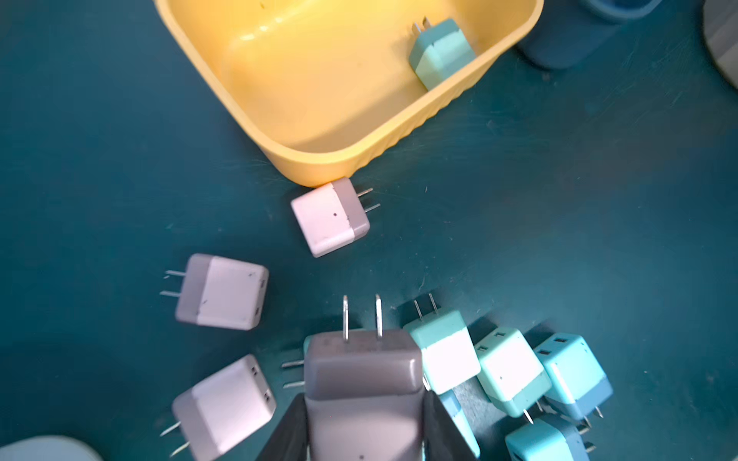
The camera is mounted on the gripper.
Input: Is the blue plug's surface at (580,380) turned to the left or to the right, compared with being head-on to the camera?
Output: to the right
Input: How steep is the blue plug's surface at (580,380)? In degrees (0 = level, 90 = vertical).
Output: 3 degrees
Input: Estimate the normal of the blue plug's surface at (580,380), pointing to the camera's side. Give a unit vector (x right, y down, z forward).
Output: (0.13, -0.15, -0.98)
